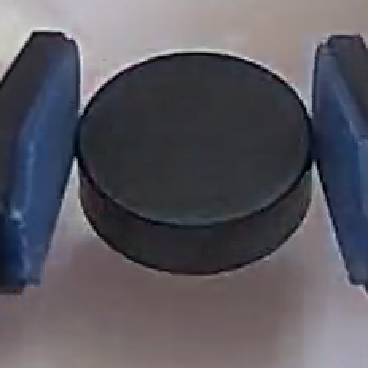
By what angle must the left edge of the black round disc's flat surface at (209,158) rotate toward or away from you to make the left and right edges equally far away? turn it 1° toward me
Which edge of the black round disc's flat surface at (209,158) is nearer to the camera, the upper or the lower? the lower edge
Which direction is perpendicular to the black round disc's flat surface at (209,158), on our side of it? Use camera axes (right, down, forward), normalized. [-0.03, -0.70, -0.72]
